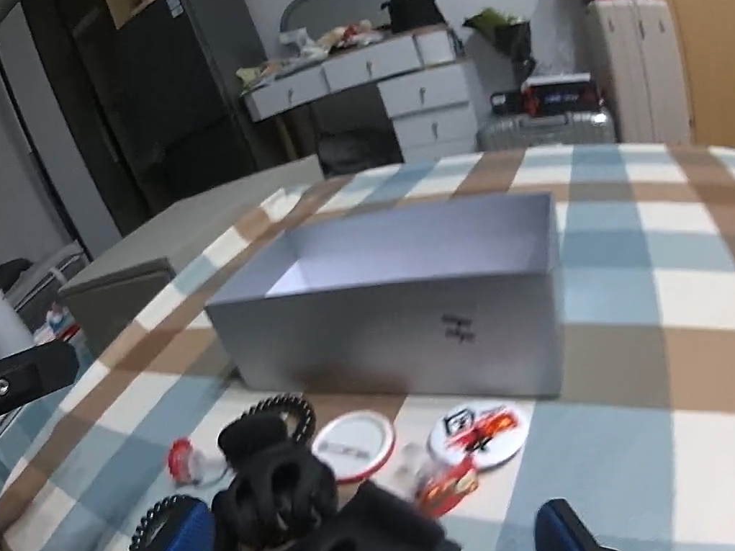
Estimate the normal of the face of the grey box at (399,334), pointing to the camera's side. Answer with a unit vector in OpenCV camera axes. [-0.35, 0.49, -0.80]
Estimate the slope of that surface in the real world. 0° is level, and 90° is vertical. 89°
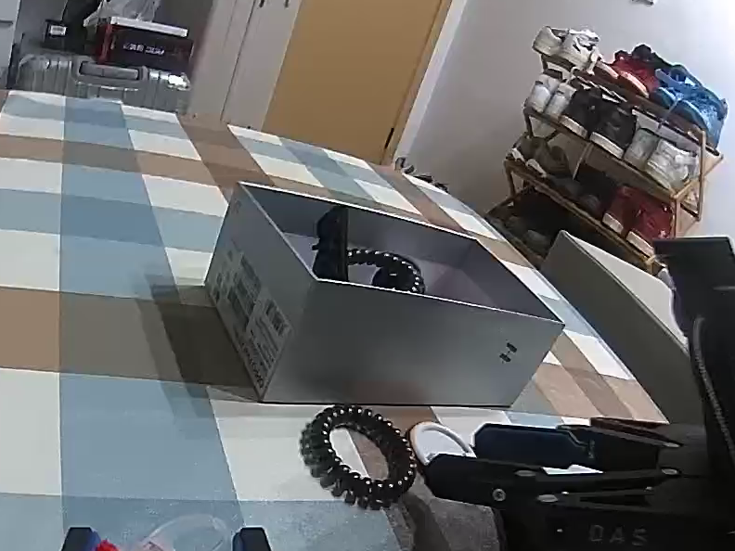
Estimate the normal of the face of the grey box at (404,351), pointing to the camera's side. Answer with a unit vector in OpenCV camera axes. [0.47, 0.53, -0.71]
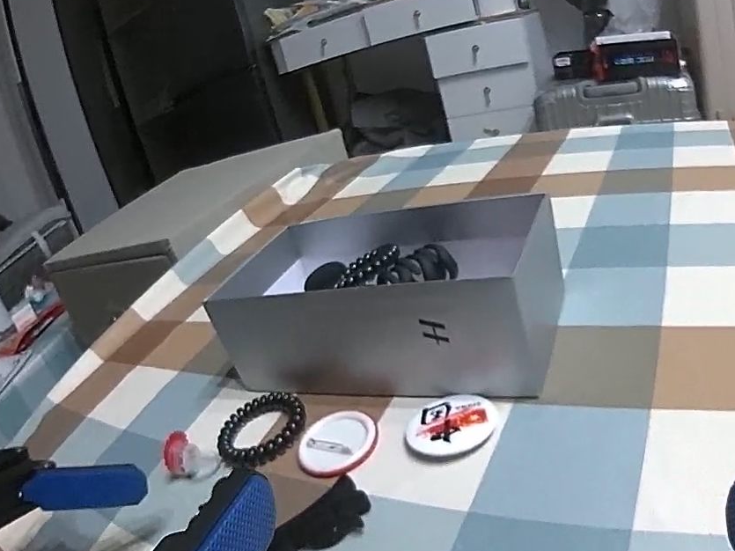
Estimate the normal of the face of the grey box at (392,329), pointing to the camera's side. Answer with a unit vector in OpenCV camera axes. [-0.42, 0.49, -0.76]
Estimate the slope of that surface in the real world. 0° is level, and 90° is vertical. 89°
